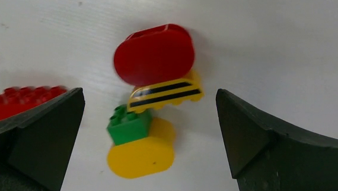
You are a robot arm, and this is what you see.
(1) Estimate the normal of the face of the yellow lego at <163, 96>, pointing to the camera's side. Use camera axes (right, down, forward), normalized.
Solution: x=-0.04, y=0.43, z=-0.90
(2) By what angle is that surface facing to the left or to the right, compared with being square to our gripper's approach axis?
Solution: left by 5°
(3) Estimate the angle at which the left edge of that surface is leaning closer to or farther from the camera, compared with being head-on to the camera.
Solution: farther by 4°
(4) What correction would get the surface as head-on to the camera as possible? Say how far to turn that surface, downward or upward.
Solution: turn it up by 26°
